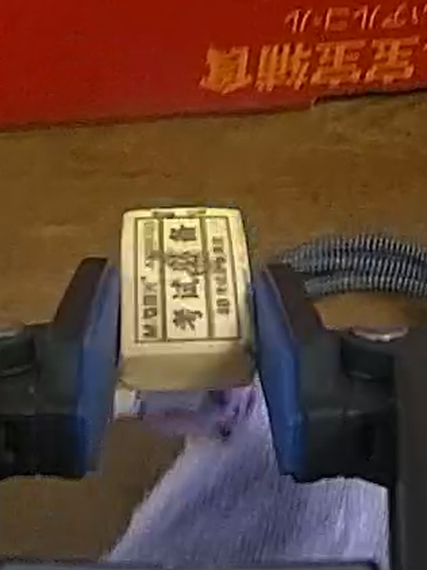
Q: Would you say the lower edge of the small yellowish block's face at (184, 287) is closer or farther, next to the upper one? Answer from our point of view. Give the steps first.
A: Normal (right, down, forward): (-0.04, -0.73, -0.69)
Result: Closer.
